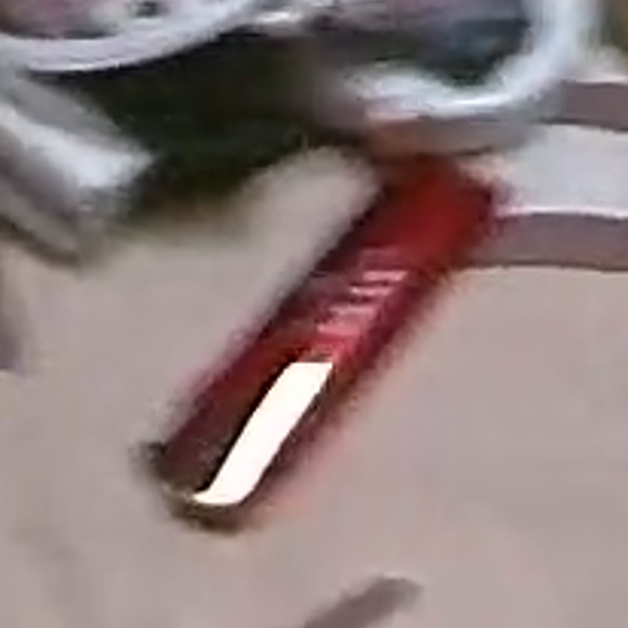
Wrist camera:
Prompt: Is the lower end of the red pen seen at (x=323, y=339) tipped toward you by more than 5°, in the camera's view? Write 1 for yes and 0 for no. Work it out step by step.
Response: Ends: lower (x=171, y=506); upper (x=470, y=166)
Axis, upper to lower (right, down, forward): (-0.60, 0.75, -0.28)
Result: 1

